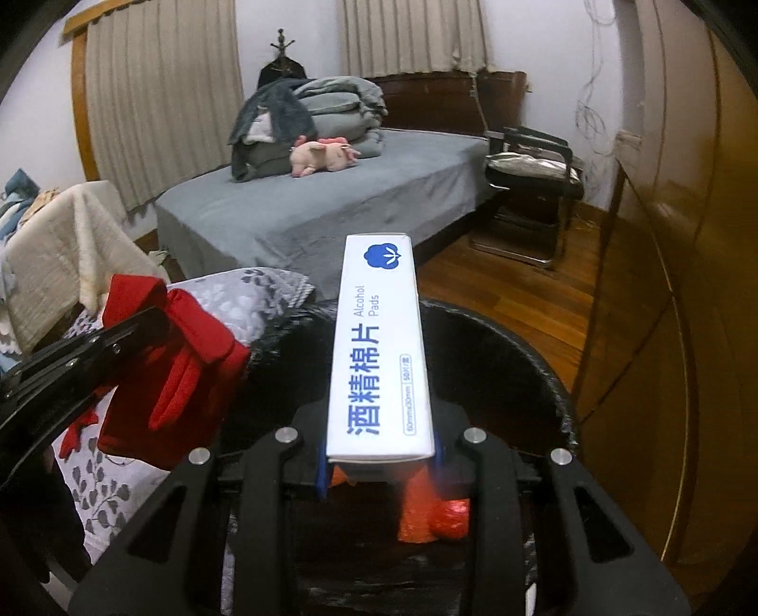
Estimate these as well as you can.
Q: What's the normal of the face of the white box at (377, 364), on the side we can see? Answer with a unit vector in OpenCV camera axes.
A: x=-0.05, y=-0.65, z=-0.76
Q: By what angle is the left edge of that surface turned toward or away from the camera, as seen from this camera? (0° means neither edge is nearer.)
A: 4° away
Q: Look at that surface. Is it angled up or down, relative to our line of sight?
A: up
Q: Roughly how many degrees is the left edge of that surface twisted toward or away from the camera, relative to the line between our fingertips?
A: 3° away
